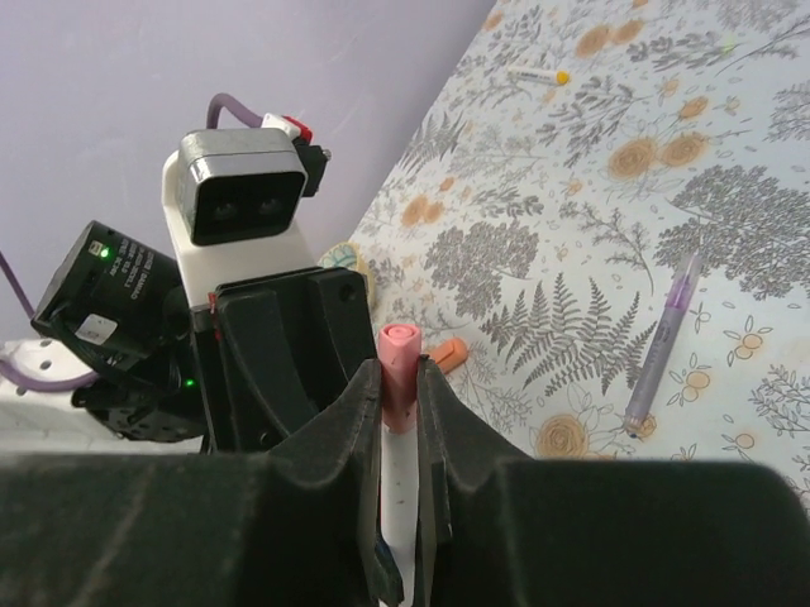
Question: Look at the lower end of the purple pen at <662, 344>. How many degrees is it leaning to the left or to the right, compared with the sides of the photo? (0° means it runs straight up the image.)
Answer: 20 deg left

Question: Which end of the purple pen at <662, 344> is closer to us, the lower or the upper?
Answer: lower

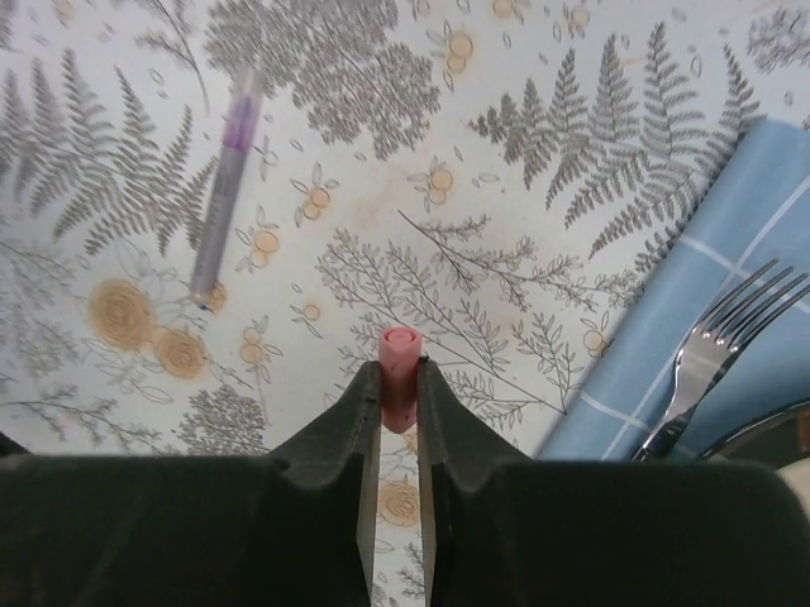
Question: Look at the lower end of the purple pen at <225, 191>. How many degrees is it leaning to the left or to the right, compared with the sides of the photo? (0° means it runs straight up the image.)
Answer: 14 deg left

